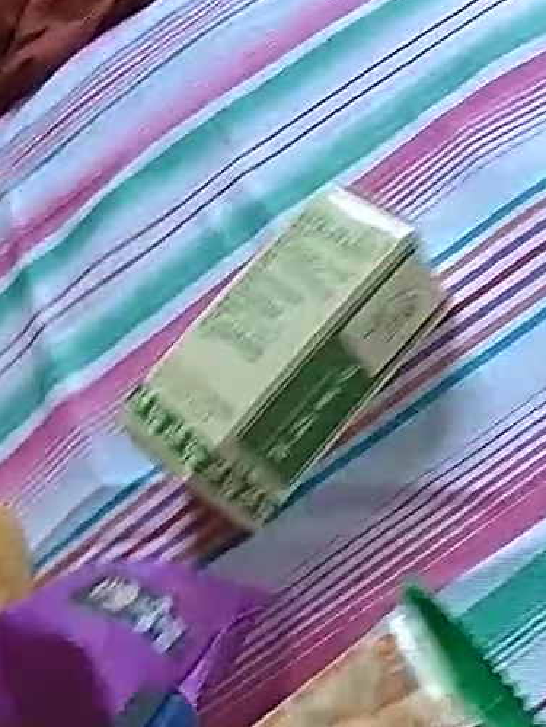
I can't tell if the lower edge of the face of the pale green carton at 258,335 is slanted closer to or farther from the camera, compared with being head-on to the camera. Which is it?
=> closer to the camera
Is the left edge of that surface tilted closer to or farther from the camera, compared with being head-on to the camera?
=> farther from the camera
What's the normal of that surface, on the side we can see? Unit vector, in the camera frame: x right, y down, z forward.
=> [-0.45, -0.48, -0.75]
